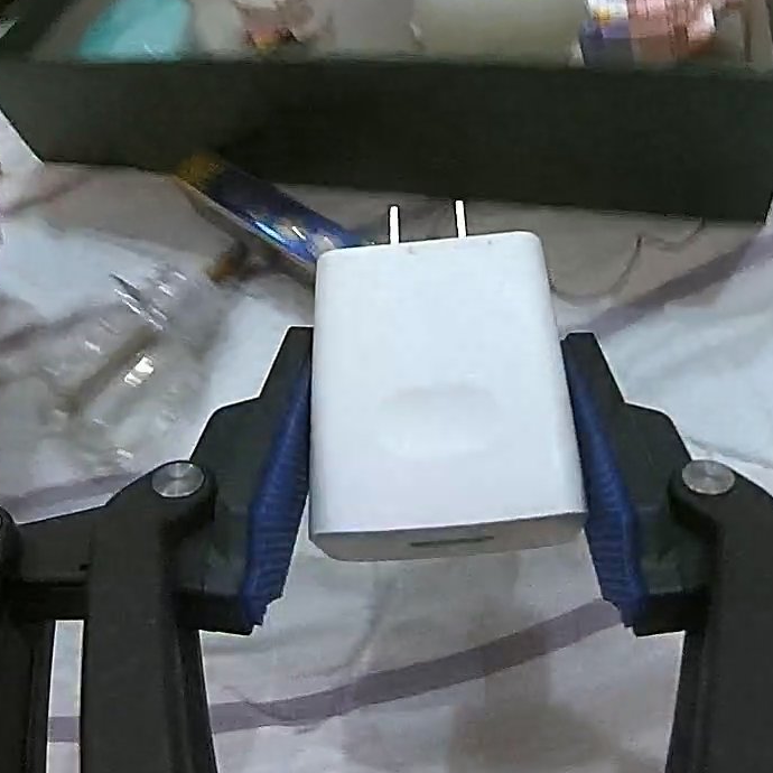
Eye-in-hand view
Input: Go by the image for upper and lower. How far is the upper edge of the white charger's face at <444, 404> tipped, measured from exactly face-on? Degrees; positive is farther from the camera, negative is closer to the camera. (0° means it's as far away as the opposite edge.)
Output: 19
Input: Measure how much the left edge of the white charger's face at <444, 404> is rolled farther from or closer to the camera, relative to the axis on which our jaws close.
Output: 6 degrees farther
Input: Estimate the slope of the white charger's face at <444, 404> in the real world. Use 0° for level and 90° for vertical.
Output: 5 degrees
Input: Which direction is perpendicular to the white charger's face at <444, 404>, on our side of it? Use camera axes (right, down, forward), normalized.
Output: [-0.16, -0.36, -0.92]
